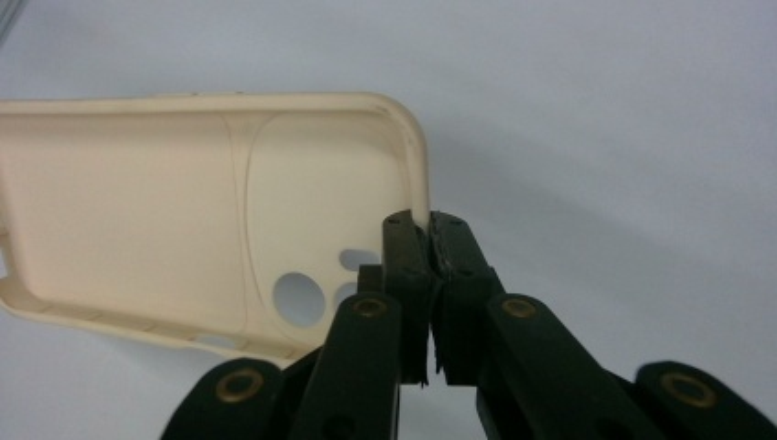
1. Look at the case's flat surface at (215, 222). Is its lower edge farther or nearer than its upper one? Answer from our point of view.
farther
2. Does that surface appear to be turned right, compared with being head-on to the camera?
no
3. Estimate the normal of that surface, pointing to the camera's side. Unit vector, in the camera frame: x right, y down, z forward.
[-0.24, 0.27, -0.93]
